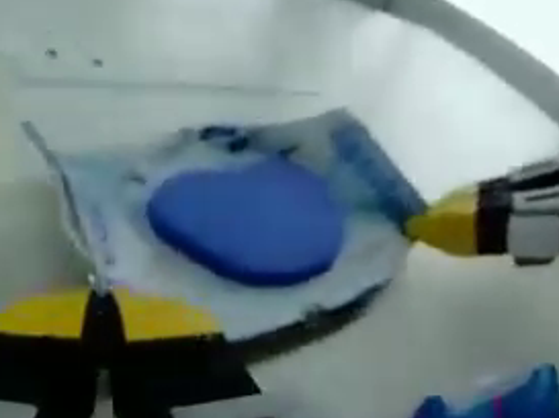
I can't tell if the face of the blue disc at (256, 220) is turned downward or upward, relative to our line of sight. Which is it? Upward.
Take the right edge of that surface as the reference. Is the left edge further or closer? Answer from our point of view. Closer.
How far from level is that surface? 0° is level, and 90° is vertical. 2 deg.
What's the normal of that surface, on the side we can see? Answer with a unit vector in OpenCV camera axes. [0.43, -0.74, -0.52]
